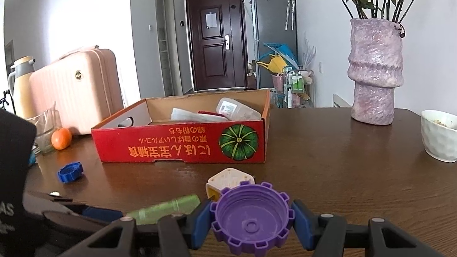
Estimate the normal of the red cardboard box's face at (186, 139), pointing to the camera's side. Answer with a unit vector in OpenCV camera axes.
x=-0.18, y=0.41, z=-0.89

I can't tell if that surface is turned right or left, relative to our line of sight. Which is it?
left

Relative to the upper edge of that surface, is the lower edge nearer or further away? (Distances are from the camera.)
further away

